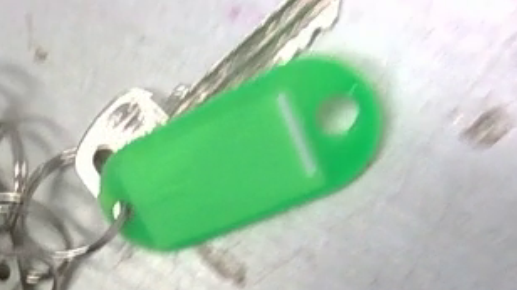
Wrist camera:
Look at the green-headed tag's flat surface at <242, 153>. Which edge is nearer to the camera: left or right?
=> Right.
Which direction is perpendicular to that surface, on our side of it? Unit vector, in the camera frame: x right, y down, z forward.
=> (-0.21, 0.13, -0.97)
